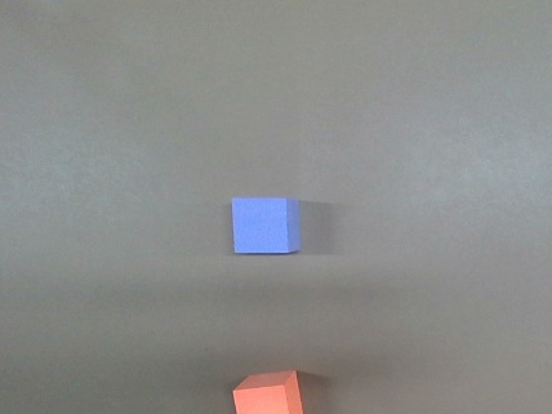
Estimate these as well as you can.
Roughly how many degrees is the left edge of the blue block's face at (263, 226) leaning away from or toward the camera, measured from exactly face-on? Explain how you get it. Normal (right, down, forward): [-0.29, -0.01, -0.96]
Result: away from the camera by 18°
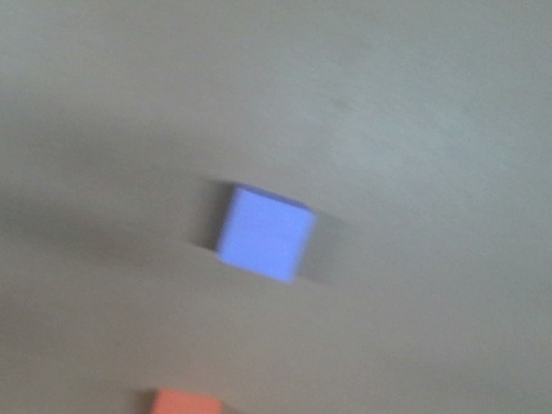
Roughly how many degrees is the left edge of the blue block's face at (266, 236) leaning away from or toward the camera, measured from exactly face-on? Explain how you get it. Normal (right, down, forward): [0.06, 0.12, -0.99]
Result: toward the camera by 2°
